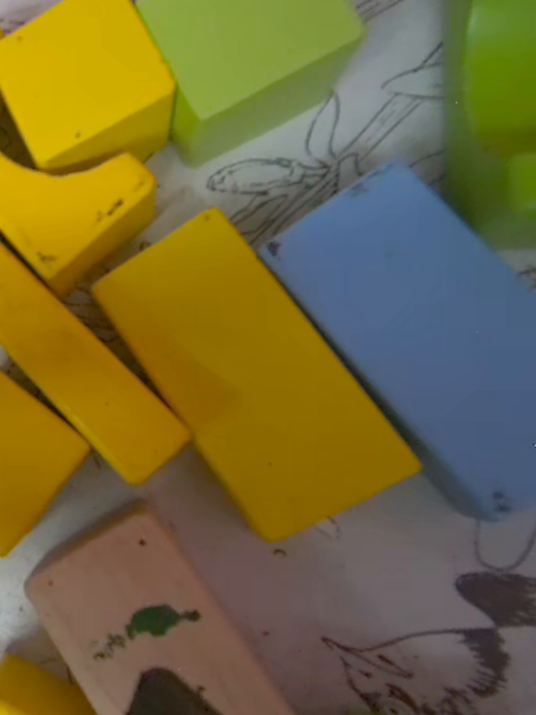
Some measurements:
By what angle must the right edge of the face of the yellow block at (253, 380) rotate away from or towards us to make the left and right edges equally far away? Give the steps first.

Normal (right, down, forward): x=0.17, y=-0.10, z=-0.98
Result: turn it 9° towards us

